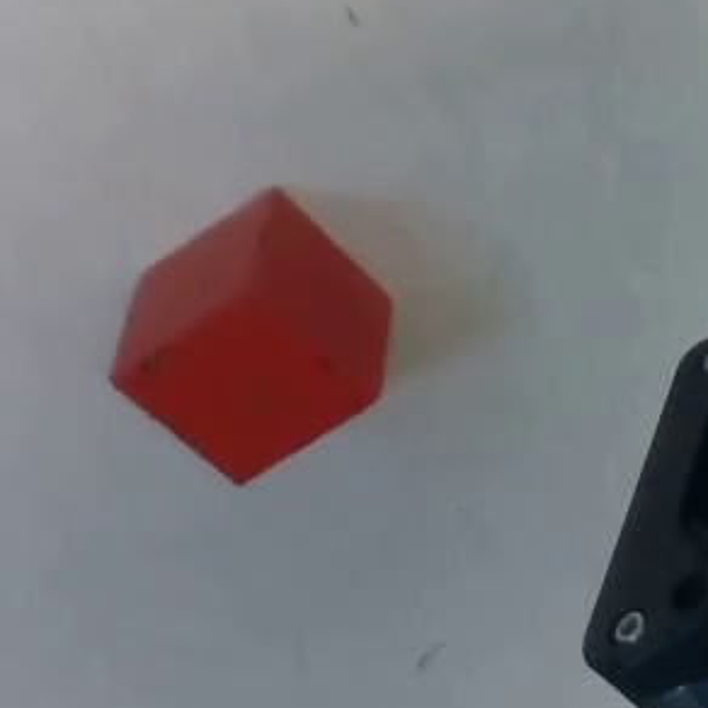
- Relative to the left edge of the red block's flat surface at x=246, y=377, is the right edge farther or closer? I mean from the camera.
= Closer
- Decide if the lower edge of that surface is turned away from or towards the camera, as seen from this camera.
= Away
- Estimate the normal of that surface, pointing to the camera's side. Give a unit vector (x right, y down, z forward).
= [-0.09, 0.61, -0.78]
